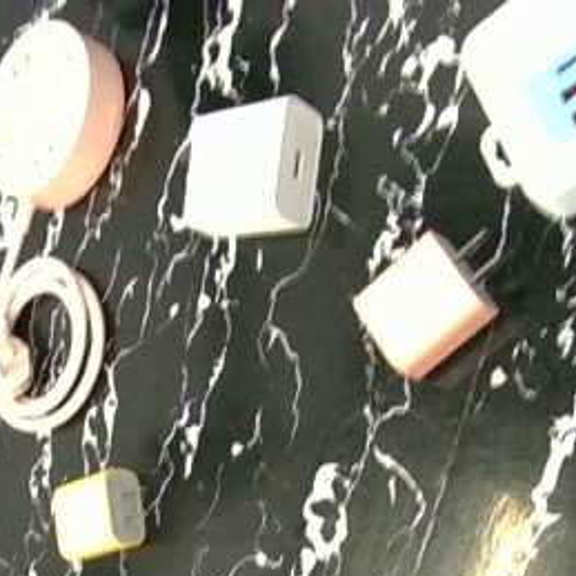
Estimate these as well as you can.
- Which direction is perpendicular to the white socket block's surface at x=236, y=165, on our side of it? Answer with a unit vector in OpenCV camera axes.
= (-0.56, -0.23, -0.79)
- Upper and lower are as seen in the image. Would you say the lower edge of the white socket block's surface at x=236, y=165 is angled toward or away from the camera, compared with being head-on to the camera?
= Toward the camera
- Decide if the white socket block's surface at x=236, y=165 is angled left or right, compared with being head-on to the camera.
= Left
